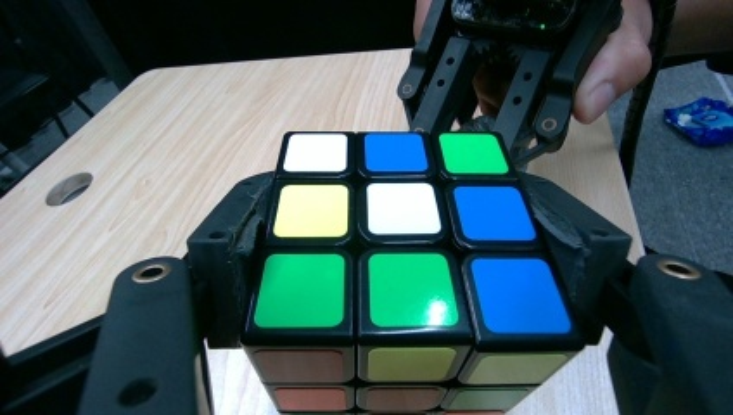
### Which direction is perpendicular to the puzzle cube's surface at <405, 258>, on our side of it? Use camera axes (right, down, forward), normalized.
x=0.00, y=-0.64, z=-0.77

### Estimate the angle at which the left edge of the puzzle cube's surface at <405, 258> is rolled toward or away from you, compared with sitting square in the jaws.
0 degrees

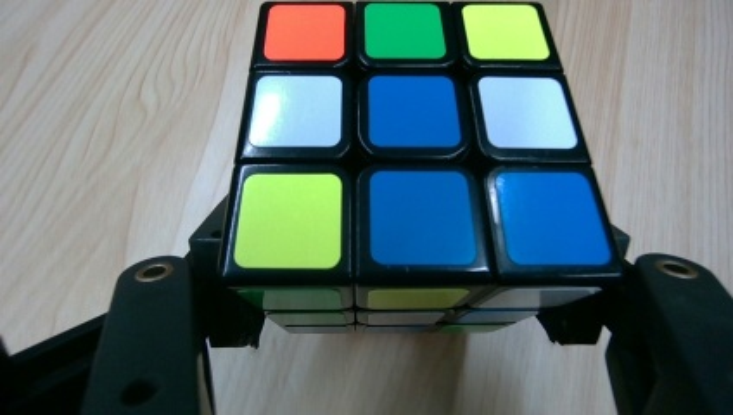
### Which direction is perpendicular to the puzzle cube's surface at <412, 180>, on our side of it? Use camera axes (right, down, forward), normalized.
x=0.01, y=-0.36, z=-0.93

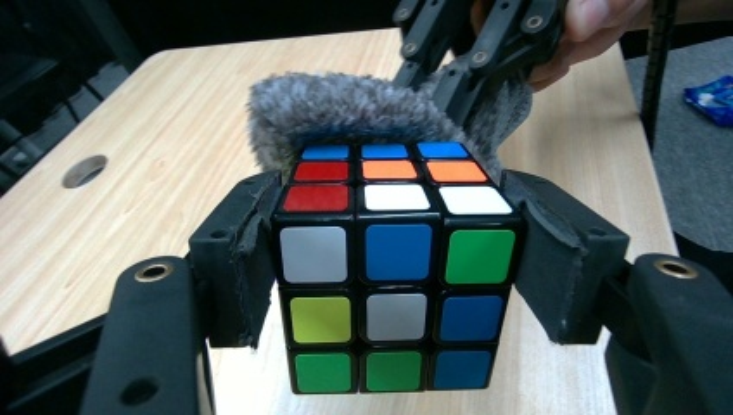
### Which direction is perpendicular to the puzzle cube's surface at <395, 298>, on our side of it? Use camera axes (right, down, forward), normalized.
x=0.03, y=0.35, z=-0.93

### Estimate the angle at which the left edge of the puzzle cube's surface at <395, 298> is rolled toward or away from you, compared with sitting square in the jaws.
Toward by 2 degrees

